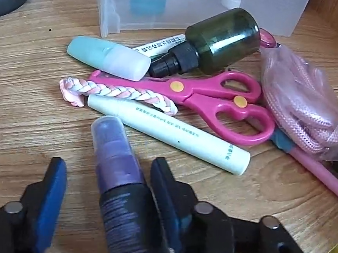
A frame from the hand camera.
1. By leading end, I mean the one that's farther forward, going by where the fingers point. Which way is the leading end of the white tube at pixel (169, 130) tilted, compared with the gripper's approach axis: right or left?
left
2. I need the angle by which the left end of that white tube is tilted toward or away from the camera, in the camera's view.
2° away from the camera
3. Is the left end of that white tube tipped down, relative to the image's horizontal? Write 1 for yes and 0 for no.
0
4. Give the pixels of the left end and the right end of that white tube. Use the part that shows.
(89, 93) and (247, 166)
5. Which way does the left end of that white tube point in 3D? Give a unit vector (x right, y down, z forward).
x=-0.91, y=-0.41, z=0.04
